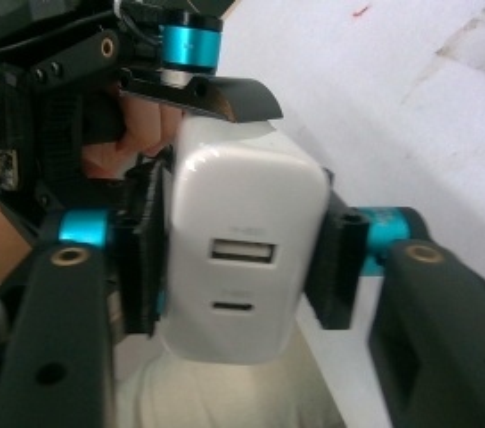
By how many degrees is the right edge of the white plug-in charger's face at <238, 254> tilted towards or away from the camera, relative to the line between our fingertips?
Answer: 0°
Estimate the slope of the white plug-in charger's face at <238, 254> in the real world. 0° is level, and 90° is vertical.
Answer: 73°
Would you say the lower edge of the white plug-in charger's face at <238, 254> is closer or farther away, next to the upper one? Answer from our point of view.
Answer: farther away
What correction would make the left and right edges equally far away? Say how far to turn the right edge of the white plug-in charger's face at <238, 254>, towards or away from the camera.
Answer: turn it 6° towards the camera
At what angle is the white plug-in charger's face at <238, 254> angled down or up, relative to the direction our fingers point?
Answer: 6° down
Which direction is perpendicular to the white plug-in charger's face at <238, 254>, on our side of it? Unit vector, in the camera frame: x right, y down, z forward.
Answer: [0.11, 0.40, -0.91]
